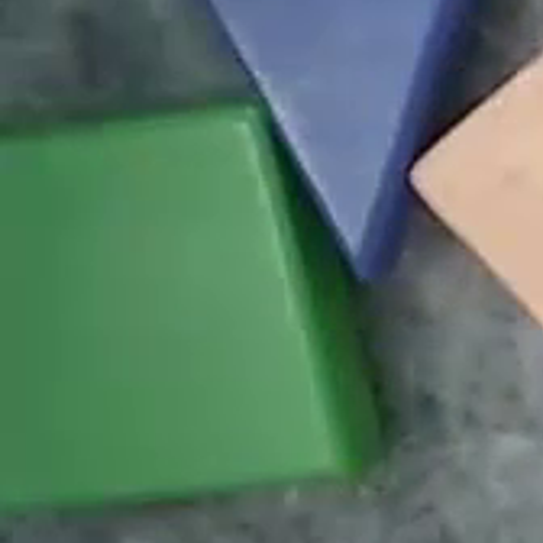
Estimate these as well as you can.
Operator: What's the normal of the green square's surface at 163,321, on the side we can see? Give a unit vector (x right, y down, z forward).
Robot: x=-0.44, y=0.22, z=-0.87
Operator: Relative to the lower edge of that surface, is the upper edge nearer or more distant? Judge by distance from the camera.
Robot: nearer
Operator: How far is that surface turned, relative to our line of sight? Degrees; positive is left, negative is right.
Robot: 30
